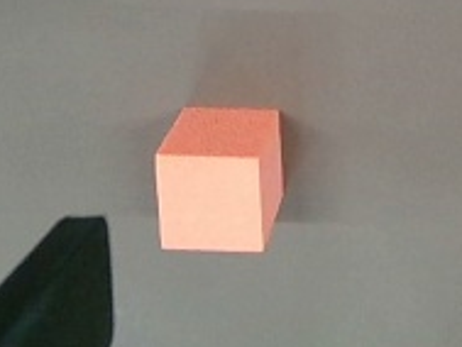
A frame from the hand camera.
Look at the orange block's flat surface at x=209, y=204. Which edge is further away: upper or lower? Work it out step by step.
Normal (right, down, forward): (-0.22, 0.50, -0.84)
Result: The lower edge.
